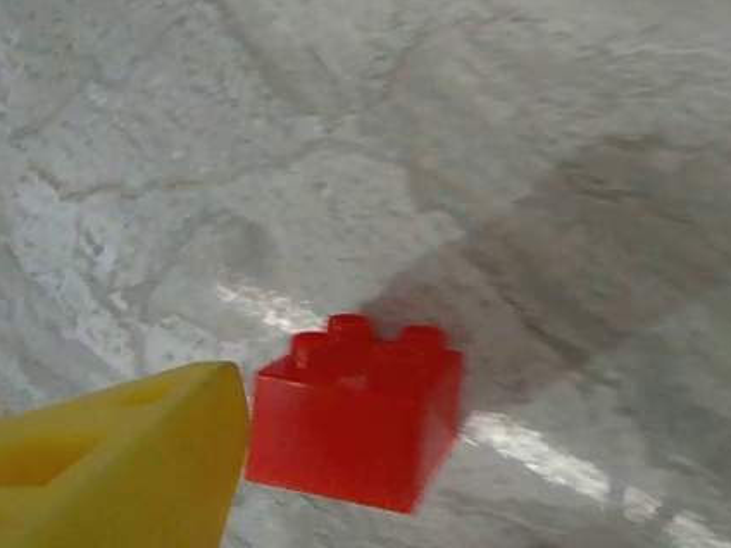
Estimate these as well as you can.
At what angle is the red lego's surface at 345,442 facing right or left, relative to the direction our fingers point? 7° left
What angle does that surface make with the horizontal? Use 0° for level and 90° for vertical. 4°
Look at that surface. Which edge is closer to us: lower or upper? upper
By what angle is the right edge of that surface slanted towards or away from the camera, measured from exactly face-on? 19° towards
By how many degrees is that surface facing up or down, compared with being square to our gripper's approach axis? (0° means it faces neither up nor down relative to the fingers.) 29° up
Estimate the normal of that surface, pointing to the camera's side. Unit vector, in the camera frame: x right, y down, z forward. (-0.30, 0.12, -0.95)
